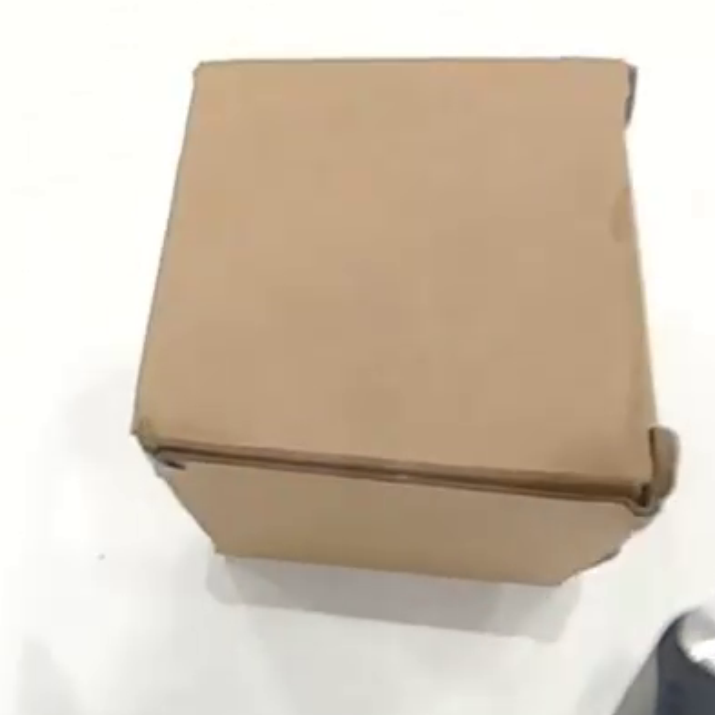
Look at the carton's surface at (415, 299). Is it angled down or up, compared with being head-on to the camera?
up
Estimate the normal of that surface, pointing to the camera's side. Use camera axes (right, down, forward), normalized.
(-0.04, -0.38, -0.92)
